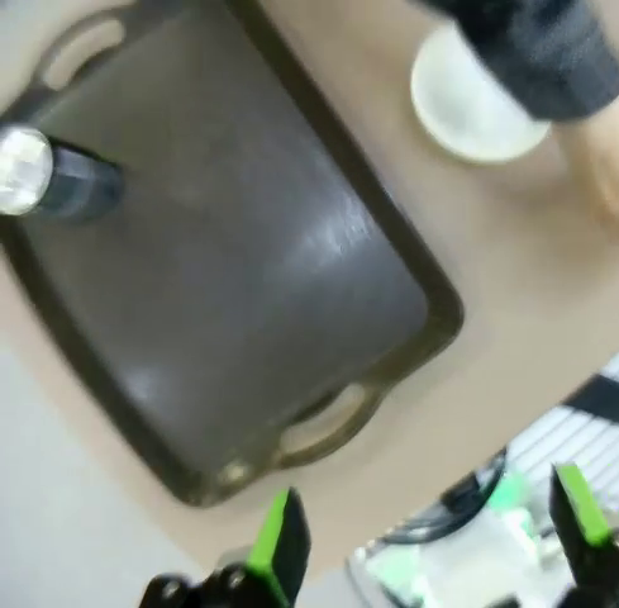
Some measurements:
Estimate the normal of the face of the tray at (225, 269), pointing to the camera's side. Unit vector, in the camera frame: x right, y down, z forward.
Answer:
x=-0.01, y=0.12, z=-0.99
